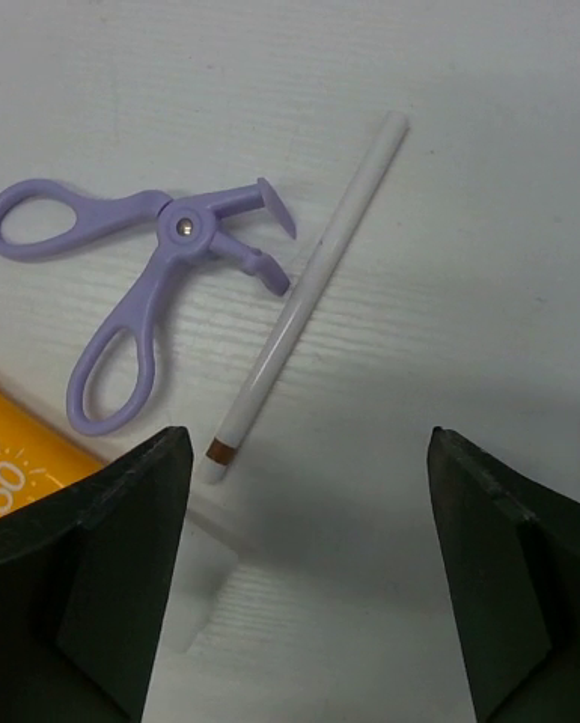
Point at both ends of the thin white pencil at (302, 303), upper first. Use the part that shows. (403, 114) and (206, 483)
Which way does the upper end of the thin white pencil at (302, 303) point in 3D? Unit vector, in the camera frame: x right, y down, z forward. x=0.47, y=-0.88, z=-0.02
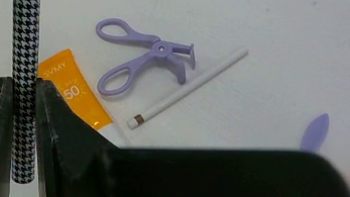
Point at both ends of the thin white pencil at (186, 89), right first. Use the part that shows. (246, 49) and (129, 127)
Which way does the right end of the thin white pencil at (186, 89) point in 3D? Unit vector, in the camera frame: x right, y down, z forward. x=0.78, y=-0.56, z=0.27
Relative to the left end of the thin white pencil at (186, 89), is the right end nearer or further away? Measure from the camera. Further away.
